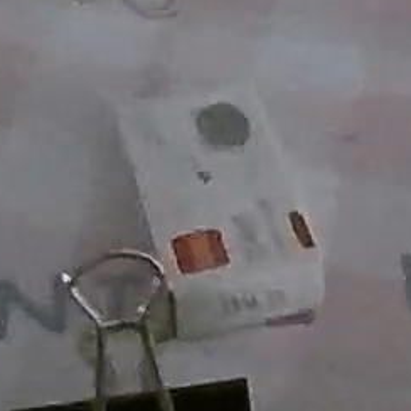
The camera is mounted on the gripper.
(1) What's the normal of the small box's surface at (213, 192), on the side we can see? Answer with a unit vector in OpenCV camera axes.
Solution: x=-0.04, y=-0.67, z=-0.74
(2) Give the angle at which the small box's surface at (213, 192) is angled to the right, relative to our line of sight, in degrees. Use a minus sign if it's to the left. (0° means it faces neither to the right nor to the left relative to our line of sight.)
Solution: -3
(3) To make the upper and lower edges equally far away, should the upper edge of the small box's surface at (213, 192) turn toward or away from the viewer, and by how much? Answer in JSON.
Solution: {"turn": "toward", "degrees": 43}
